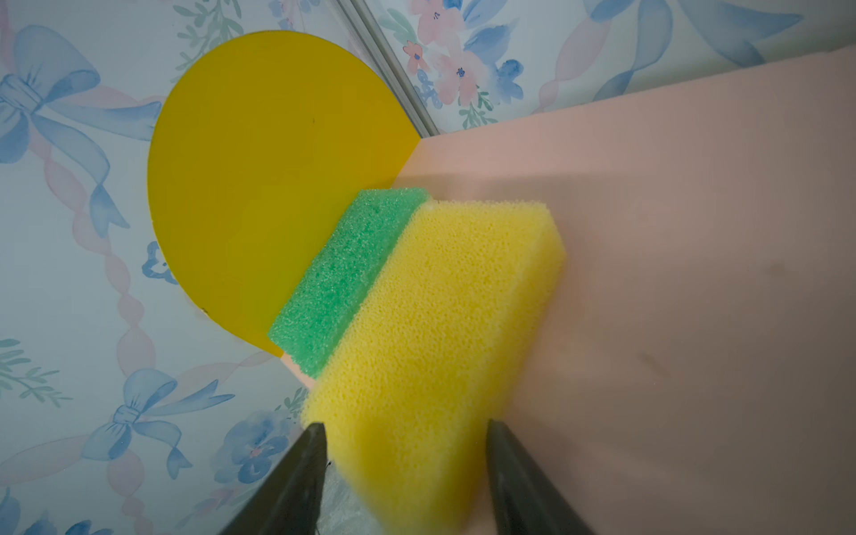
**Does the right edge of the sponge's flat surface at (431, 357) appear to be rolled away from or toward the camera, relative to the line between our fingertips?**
toward

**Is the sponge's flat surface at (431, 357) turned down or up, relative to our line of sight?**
up

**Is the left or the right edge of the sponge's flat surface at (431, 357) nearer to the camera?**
right

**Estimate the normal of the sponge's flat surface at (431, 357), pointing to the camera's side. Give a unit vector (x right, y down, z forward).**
x=-0.46, y=-0.51, z=-0.72

